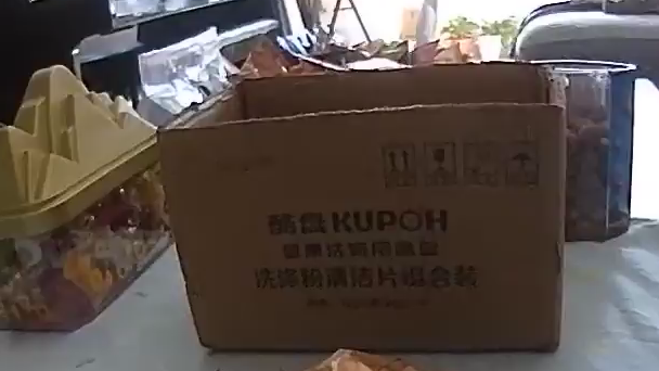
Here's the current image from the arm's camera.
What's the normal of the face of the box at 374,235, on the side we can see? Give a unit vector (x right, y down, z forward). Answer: [-0.25, 0.35, -0.90]
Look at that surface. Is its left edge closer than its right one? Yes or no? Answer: No
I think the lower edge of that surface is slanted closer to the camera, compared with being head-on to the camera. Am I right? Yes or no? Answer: No
